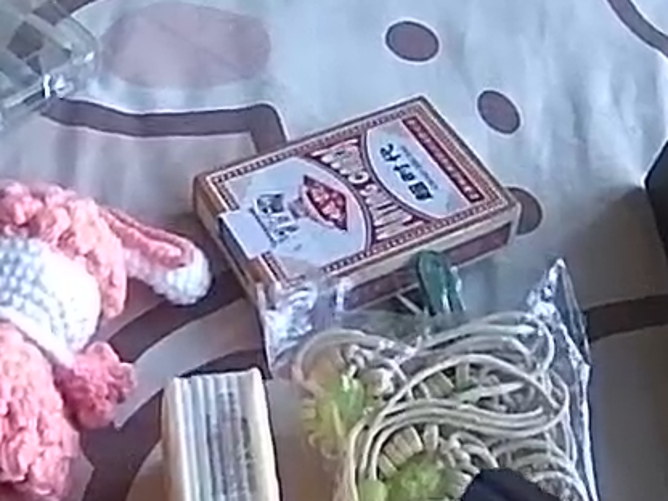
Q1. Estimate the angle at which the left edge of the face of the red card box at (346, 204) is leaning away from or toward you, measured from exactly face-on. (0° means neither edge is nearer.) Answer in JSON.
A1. {"direction": "toward", "degrees": 6}

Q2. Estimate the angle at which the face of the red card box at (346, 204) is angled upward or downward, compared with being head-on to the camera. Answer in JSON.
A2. {"direction": "up", "degrees": 43}

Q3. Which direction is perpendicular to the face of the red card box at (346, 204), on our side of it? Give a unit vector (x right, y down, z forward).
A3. [0.07, -0.65, -0.76]

